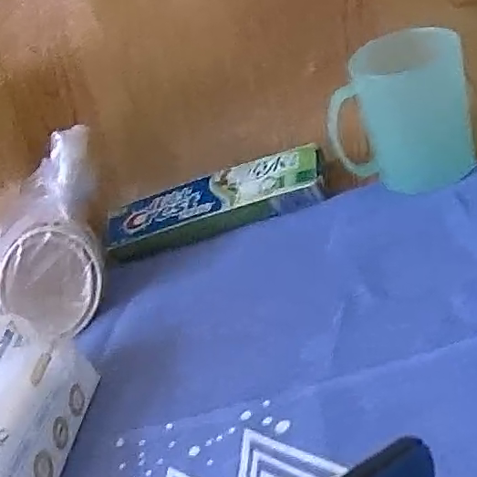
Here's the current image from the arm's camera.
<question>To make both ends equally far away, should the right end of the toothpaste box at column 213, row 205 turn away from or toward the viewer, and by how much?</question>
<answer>Turn it 21° away from the viewer</answer>
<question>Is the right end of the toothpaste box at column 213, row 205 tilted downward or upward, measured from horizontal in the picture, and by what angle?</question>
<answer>19° upward</answer>
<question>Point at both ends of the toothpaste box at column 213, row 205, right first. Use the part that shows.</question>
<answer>column 325, row 168 and column 104, row 246</answer>
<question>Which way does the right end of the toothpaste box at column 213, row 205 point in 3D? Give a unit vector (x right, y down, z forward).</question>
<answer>x=0.91, y=-0.27, z=-0.32</answer>
